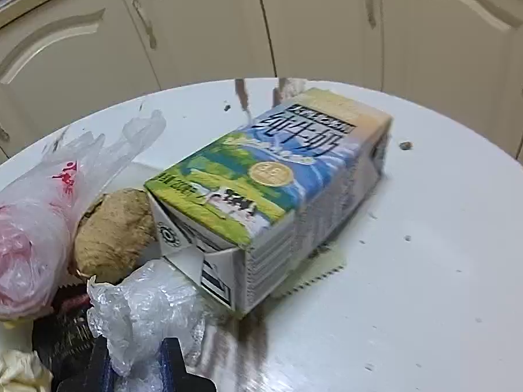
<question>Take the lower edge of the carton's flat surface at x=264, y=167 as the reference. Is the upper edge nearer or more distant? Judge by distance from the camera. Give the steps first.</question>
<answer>Normal (right, down, forward): [0.03, -0.74, -0.67]
Result: more distant</answer>
